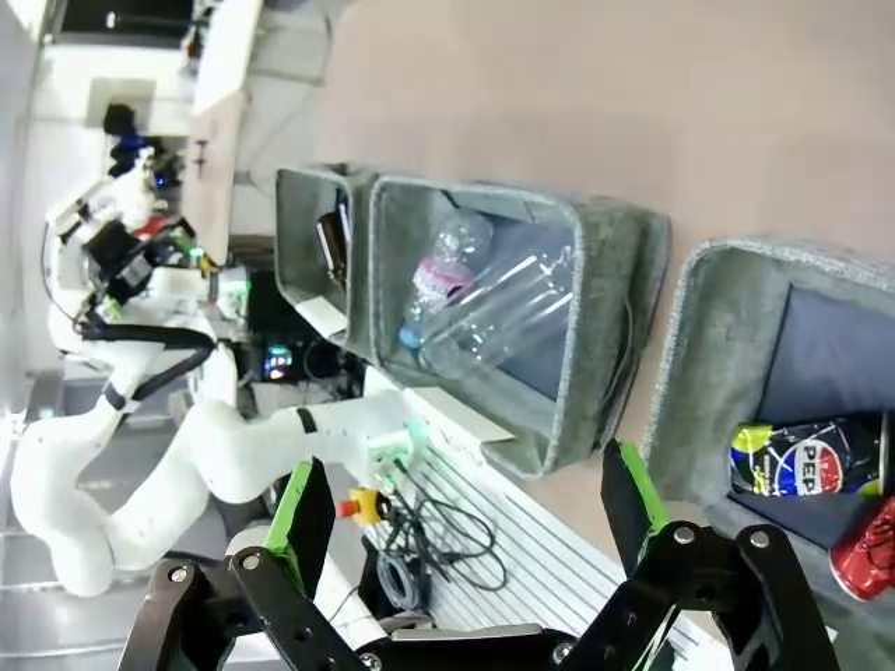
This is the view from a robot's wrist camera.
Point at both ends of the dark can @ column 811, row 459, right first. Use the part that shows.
column 890, row 452 and column 732, row 463
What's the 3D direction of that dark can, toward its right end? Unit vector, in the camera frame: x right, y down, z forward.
(0.66, -0.15, -0.73)
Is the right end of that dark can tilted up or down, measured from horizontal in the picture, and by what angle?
up by 4°
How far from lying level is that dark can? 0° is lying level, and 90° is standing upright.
5°
